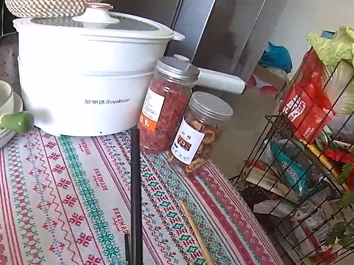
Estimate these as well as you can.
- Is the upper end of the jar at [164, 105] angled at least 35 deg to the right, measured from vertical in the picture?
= No
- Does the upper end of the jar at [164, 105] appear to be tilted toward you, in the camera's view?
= Yes
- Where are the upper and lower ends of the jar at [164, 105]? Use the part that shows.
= [178, 58] and [150, 152]
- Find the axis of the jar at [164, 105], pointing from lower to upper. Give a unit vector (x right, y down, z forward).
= [0.29, -0.84, -0.45]
